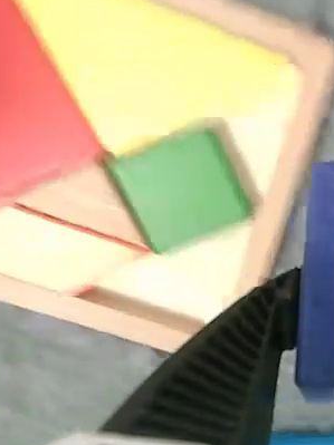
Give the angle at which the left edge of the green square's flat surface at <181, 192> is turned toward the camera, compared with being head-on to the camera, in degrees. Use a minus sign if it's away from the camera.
-16

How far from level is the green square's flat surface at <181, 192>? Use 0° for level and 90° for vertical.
1°.

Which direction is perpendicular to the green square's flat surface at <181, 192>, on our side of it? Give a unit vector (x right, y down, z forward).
[-0.30, 0.21, -0.93]

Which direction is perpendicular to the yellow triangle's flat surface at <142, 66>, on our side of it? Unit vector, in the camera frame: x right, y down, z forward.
[-0.30, 0.23, -0.92]

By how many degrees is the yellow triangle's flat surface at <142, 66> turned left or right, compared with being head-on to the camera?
Left by 20°.

